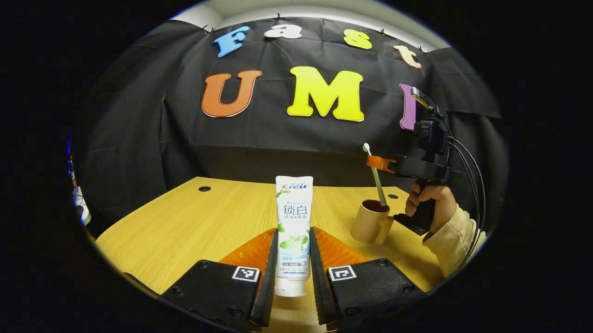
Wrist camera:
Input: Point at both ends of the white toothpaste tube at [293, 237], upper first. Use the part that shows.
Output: [293, 176] and [293, 296]
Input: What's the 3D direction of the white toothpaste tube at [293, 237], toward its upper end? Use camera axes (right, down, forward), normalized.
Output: x=0.00, y=-0.87, z=0.49
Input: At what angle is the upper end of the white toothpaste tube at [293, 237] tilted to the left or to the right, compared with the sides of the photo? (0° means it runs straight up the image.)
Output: 0°
